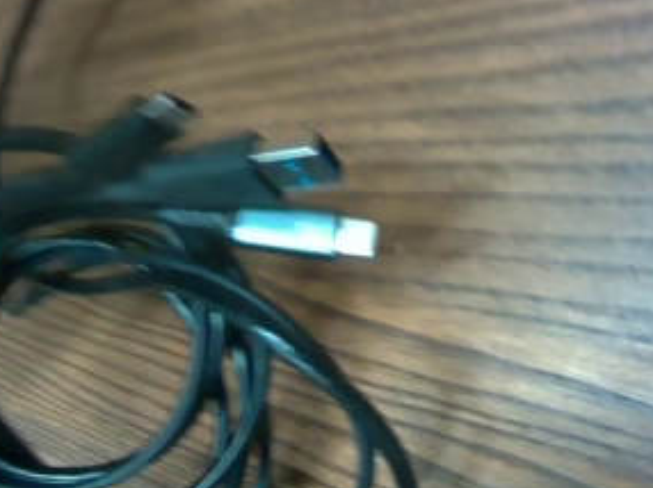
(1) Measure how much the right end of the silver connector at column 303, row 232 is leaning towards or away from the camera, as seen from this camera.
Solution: 0°
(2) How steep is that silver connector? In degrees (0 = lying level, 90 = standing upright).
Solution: 34°
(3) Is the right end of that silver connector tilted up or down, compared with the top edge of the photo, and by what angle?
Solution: 5° down
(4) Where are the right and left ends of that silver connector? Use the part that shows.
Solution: column 377, row 238 and column 229, row 226
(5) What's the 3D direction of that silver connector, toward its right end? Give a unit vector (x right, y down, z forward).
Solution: [1.00, 0.08, 0.03]
